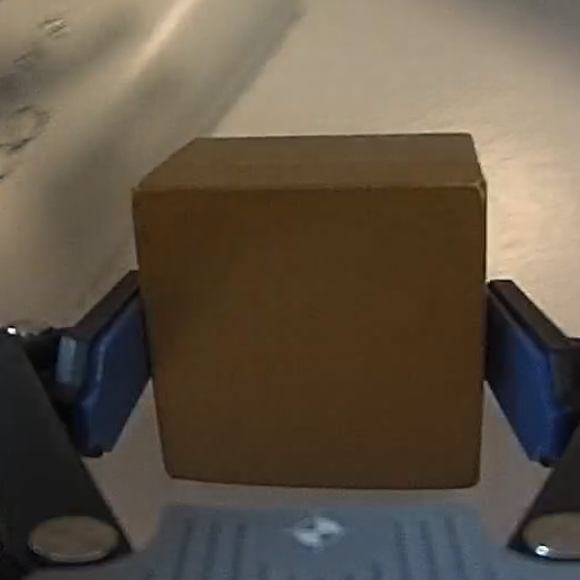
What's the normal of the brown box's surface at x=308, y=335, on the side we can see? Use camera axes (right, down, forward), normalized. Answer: x=-0.11, y=0.43, z=-0.90
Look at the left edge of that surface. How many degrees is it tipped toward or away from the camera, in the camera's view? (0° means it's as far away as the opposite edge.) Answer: Away by 6°.
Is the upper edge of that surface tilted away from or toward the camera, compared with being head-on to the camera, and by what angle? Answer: Toward by 28°.
